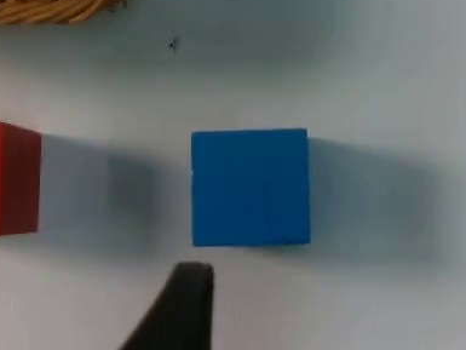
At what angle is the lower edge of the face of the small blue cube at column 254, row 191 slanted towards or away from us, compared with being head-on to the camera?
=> Towards by 3°
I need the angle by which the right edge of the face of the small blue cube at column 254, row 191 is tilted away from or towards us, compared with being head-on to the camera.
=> Towards by 3°
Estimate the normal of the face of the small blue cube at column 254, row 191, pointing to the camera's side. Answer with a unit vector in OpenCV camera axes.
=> [-0.08, -0.08, -0.99]
